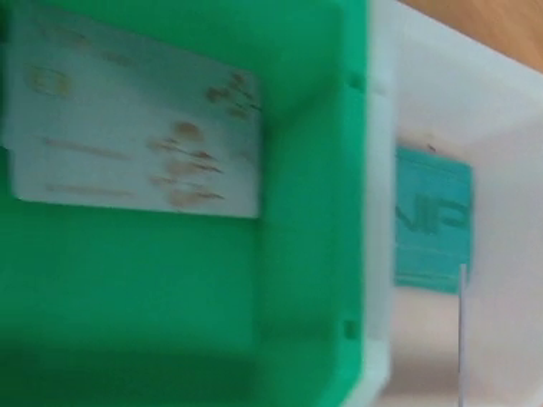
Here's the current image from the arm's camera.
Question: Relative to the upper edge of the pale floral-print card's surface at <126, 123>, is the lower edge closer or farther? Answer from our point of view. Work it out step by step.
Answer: Normal (right, down, forward): x=0.38, y=-0.17, z=-0.91
Result: closer

